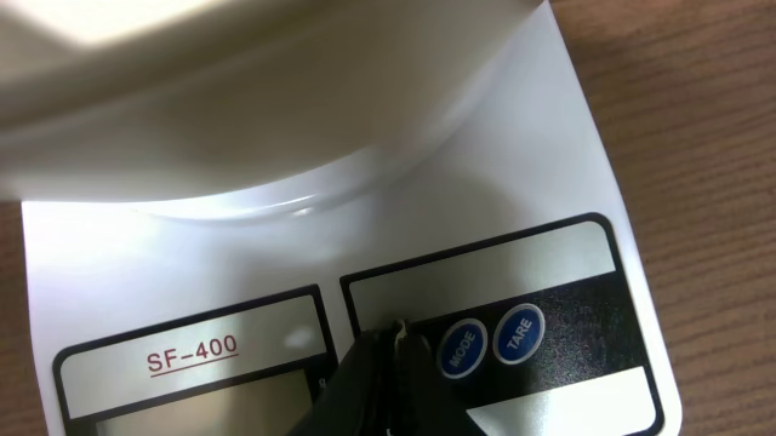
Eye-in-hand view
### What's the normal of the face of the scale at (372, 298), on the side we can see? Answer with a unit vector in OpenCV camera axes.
(-0.03, -0.09, -1.00)

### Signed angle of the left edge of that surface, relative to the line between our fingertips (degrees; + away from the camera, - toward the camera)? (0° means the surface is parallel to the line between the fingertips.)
1

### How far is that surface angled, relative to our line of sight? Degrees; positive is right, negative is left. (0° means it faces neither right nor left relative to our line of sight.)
-4

